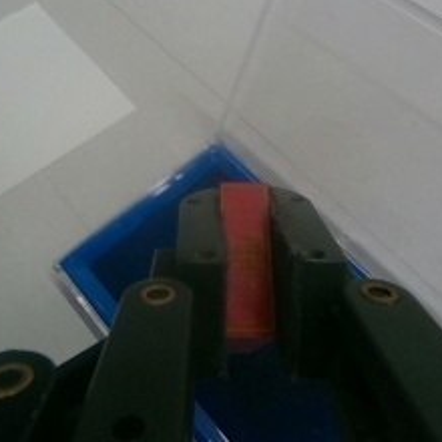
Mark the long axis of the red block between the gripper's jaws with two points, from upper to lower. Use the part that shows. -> (244, 183) and (253, 352)
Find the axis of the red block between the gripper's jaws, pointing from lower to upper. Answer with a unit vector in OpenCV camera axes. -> (-0.02, -0.88, 0.47)
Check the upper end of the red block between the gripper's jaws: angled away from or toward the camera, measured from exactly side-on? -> away from the camera
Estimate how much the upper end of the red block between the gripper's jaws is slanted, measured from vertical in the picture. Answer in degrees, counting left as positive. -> 3
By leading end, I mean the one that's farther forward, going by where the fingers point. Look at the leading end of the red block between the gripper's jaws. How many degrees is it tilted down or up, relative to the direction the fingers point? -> up by 42°
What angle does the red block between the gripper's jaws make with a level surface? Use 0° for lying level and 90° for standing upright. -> 3°
